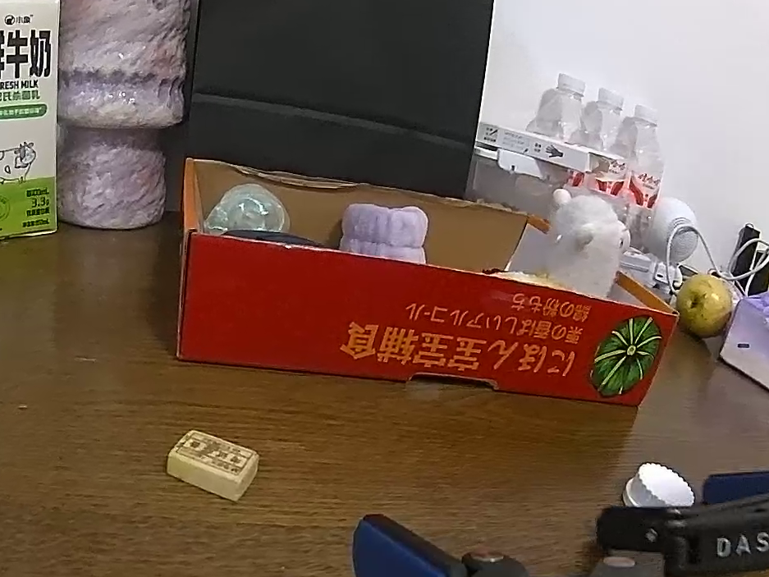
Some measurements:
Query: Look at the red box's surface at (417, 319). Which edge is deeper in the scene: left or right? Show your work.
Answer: Normal (right, down, forward): [0.27, 0.41, -0.87]
Result: right
